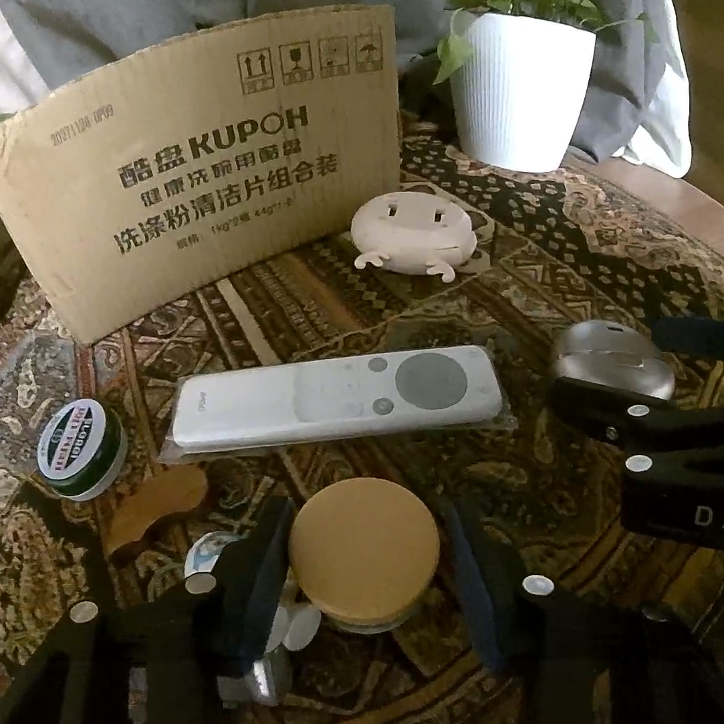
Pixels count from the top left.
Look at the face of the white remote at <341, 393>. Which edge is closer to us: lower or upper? Lower
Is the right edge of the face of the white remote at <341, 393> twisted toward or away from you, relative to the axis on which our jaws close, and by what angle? 3 deg toward
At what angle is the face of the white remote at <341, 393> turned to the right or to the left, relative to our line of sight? 7 deg left
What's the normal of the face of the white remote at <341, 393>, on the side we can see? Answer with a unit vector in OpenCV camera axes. [-0.05, -0.62, -0.78]
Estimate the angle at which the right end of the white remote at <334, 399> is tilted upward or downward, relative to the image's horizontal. 8 deg up
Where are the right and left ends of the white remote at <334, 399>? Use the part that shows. <499, 377> and <170, 423>
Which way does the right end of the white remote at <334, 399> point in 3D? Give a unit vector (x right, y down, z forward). [0.99, -0.13, 0.03]
